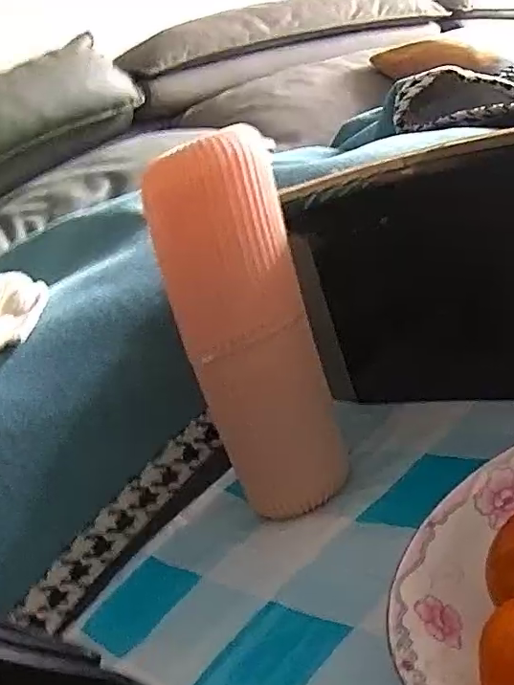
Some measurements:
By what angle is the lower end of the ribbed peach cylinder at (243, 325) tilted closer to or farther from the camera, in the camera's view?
farther from the camera by 13 deg
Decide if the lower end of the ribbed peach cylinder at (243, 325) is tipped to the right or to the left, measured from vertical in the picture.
to the right
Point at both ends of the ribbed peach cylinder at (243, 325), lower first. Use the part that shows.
(305, 512) and (200, 137)
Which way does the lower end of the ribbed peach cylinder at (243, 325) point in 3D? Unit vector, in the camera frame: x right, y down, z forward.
[0.32, 0.92, 0.23]
